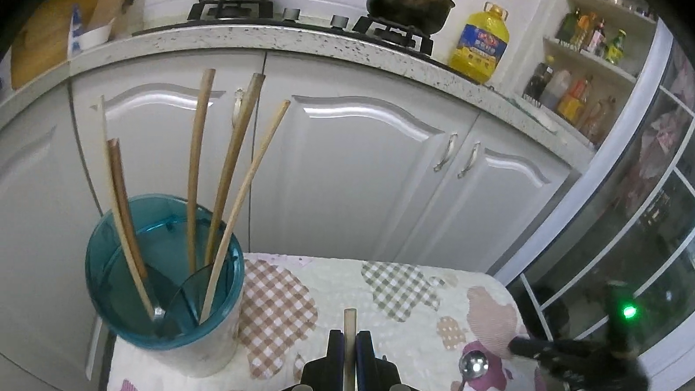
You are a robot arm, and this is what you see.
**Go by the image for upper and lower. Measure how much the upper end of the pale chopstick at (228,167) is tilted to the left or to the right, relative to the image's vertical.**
right by 15 degrees

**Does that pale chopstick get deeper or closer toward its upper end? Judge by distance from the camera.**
closer

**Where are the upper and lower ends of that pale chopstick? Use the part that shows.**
(260,73) and (208,265)

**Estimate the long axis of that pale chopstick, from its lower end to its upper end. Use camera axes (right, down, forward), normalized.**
x=0.38, y=-0.90, z=-0.21

